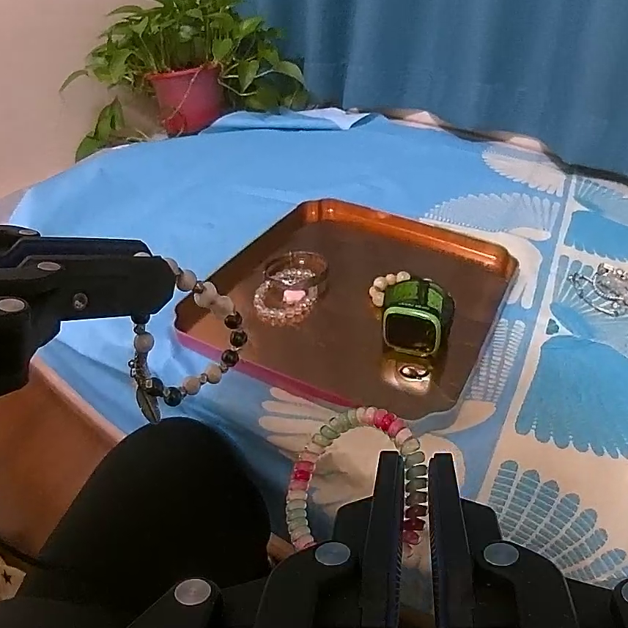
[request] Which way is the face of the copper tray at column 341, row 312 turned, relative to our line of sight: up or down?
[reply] up
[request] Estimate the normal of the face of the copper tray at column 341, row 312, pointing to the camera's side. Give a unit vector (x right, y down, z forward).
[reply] (-0.07, -0.77, -0.63)
